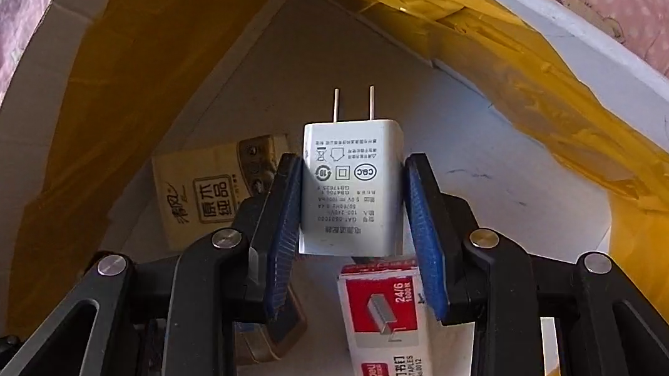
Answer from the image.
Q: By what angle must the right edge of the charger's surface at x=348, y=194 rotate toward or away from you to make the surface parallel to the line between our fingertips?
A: Turn it away from me by 17°.
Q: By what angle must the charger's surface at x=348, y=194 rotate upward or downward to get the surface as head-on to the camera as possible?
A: Turn it down by 3°.
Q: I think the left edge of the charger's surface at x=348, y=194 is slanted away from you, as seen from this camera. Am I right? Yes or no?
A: Yes.
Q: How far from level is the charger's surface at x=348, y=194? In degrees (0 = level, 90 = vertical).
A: 12°.
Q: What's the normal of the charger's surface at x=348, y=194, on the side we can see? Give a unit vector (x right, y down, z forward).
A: x=-0.32, y=-0.07, z=-0.95
